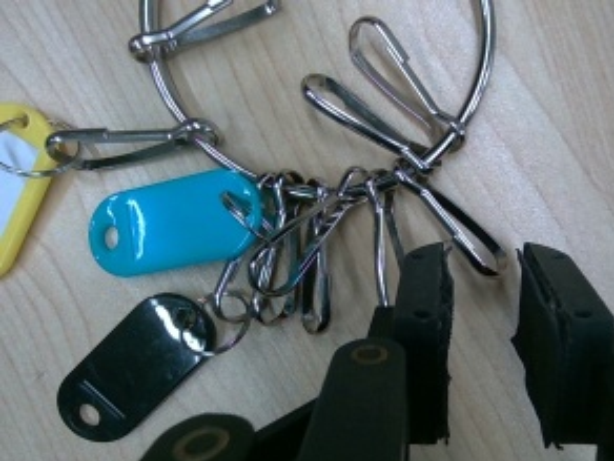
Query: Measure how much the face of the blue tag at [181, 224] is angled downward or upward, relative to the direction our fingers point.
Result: Up by 13 degrees
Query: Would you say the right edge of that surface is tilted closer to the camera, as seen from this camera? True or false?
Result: True
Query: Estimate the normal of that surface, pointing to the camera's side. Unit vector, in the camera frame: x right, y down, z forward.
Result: [-0.33, 0.03, -0.94]
